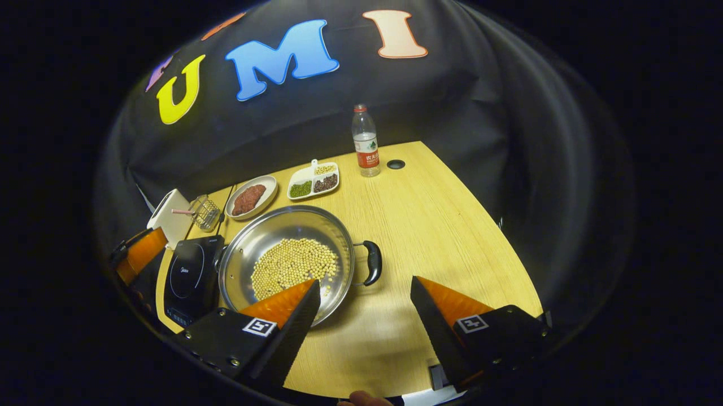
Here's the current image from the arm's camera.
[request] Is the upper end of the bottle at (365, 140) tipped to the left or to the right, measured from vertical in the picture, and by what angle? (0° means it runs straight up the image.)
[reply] Left by 9°
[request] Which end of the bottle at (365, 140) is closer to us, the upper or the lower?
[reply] Upper
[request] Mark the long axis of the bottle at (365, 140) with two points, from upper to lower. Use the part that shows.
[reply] (359, 104) and (370, 176)
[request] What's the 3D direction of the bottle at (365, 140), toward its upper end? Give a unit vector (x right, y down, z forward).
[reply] [-0.14, -0.84, -0.53]
